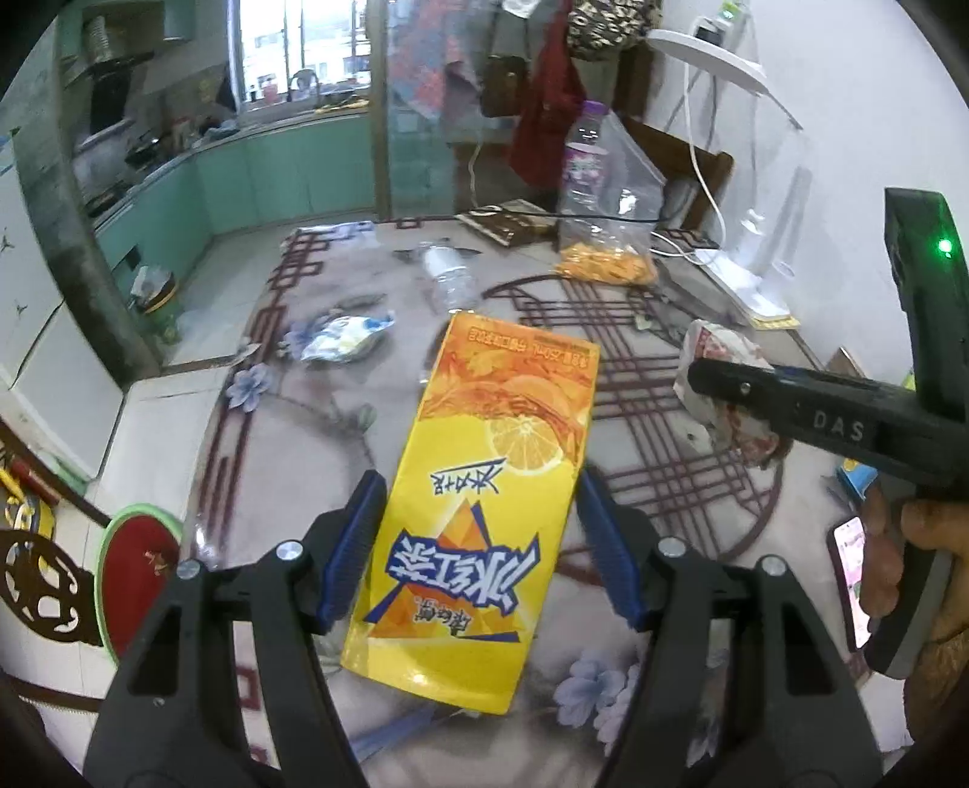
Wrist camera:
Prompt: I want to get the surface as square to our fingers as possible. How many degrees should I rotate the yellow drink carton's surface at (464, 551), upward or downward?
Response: turn it downward by 44 degrees

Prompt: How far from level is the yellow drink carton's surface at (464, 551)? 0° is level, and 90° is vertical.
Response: 13 degrees

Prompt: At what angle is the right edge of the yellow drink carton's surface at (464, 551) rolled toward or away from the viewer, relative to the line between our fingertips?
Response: toward the viewer by 1 degree

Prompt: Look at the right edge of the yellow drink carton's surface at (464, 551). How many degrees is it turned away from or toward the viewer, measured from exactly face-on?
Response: toward the viewer by 3 degrees

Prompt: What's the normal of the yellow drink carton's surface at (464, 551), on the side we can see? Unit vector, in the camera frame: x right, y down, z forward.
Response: [0.00, -0.45, -0.89]

